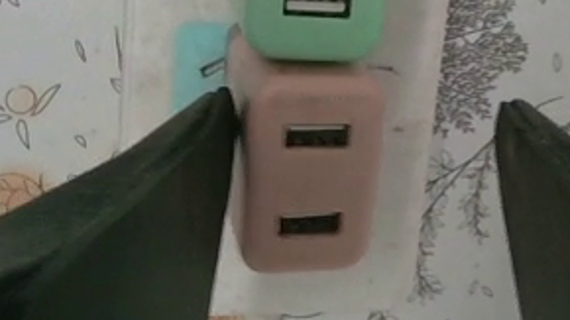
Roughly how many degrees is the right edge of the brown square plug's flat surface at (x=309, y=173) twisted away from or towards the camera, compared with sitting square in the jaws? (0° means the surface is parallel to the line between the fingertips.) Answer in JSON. {"direction": "away", "degrees": 13}
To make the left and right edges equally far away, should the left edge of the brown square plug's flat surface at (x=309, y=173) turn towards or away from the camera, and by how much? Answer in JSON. {"turn": "away", "degrees": 9}
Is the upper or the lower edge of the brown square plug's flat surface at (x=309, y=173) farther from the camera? Lower.
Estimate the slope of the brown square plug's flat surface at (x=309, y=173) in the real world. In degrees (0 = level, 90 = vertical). 2 deg.
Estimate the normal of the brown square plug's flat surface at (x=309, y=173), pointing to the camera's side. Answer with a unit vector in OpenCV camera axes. (0.12, 0.40, -0.91)
